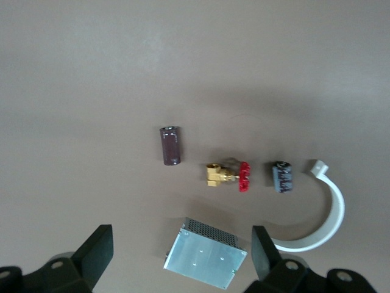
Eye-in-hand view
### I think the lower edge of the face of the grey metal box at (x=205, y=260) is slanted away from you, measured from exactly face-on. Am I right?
Yes.

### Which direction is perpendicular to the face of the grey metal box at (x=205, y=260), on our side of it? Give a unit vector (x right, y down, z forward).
[-0.04, 0.27, -0.96]

